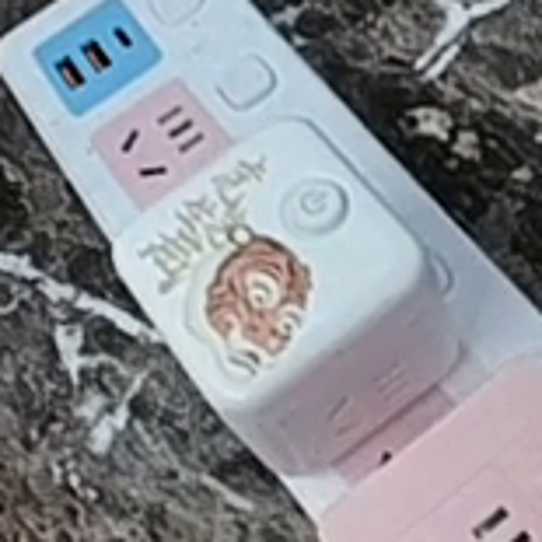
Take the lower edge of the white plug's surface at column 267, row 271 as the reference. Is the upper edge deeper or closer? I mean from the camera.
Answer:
deeper
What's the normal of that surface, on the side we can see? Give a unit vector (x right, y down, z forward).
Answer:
[-0.24, -0.42, -0.88]
